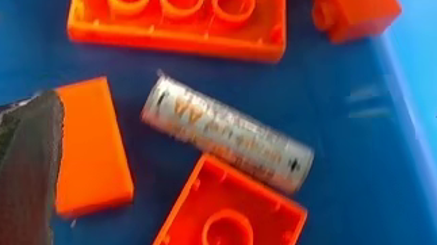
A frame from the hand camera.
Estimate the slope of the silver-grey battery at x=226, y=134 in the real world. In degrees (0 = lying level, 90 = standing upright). 1 degree.
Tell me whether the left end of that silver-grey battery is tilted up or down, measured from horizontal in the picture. Up.
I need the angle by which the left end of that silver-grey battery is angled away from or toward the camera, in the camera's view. Toward by 2 degrees.
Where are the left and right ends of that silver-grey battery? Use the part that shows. x=149, y=94 and x=306, y=176
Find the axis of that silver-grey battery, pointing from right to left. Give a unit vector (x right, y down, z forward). [-0.89, -0.46, -0.01]
